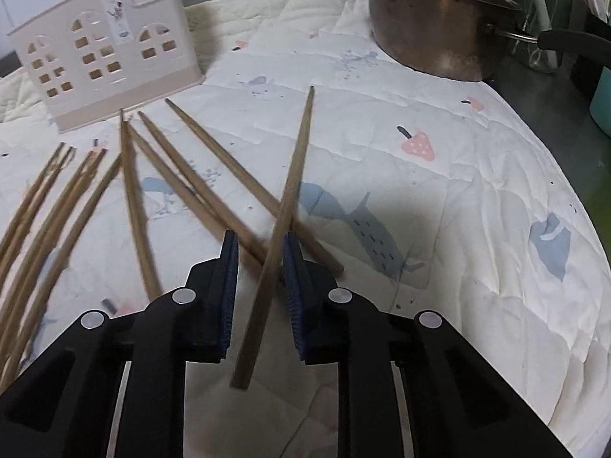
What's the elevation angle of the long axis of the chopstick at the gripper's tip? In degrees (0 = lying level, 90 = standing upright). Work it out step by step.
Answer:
Ends: upper [313, 87]; lower [237, 388]
Axis, lower to upper (right, down, forward): (0.15, -0.80, 0.58)
Up: (-0.05, -0.56, -0.83)
Result: 2 degrees
